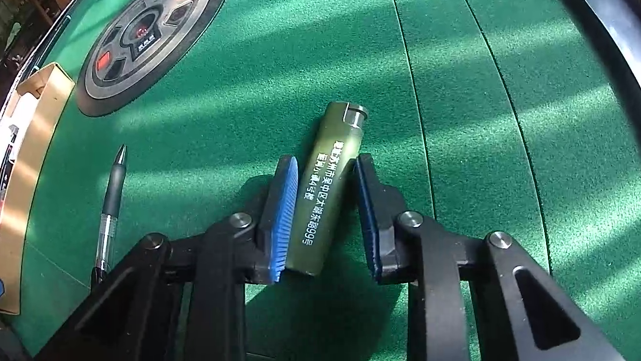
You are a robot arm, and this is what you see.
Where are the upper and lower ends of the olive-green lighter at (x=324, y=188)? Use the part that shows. (x=345, y=101) and (x=301, y=272)
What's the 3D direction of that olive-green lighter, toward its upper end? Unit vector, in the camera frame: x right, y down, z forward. [0.24, -0.94, 0.23]
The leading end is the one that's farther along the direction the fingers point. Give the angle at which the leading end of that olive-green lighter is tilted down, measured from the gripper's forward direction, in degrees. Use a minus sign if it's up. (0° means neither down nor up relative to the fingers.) -43
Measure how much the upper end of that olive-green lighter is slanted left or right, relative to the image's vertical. 14 deg right.
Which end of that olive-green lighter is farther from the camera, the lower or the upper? The upper end.
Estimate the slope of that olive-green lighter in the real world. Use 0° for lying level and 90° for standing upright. 1 deg.
